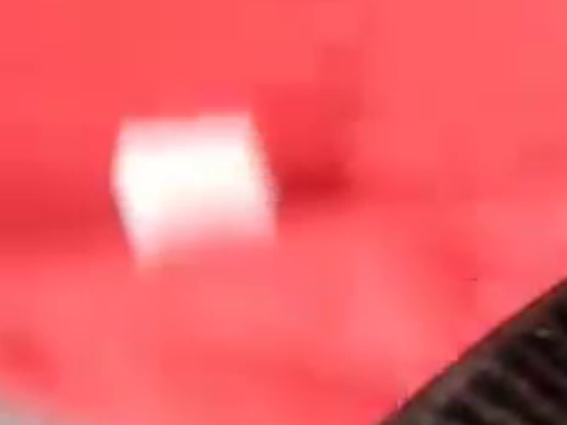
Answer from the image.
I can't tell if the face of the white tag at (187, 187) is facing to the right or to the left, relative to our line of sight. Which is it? Left.
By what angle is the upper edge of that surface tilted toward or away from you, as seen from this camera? Toward by 25 degrees.
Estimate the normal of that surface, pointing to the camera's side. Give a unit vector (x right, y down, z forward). (-0.29, 0.41, -0.86)
